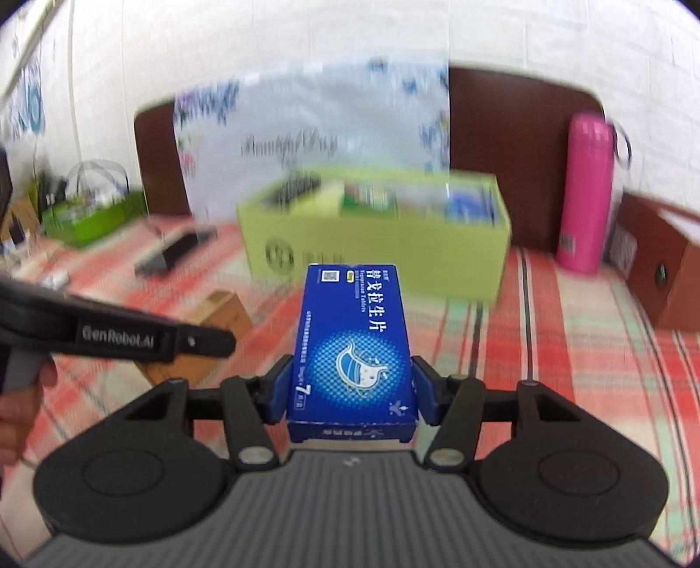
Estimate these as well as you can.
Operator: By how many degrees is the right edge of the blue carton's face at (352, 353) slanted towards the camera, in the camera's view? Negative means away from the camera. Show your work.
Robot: Normal (right, down, forward): (-0.01, -0.76, -0.65)
Result: 0
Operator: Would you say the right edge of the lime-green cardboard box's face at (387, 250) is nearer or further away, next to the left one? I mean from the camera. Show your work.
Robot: Normal (right, down, forward): (-0.30, 0.56, -0.77)
Result: Nearer
